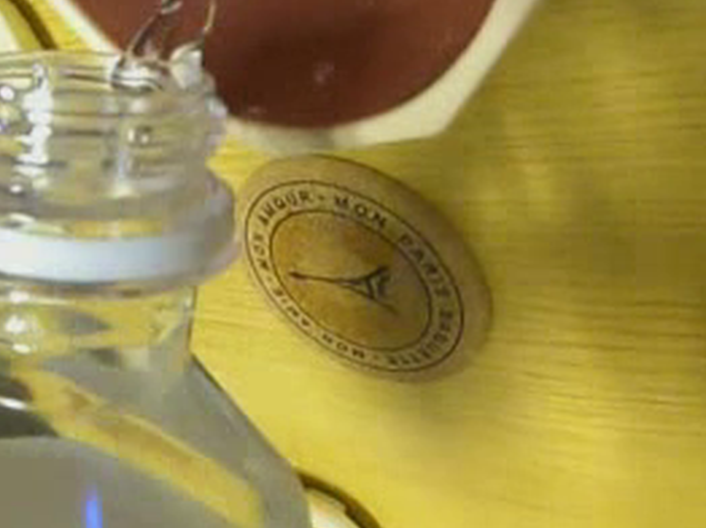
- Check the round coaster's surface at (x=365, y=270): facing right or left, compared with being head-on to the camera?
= Left
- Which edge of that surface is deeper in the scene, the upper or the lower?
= Lower
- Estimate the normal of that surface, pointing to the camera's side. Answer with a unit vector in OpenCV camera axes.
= x=-0.56, y=0.60, z=-0.58
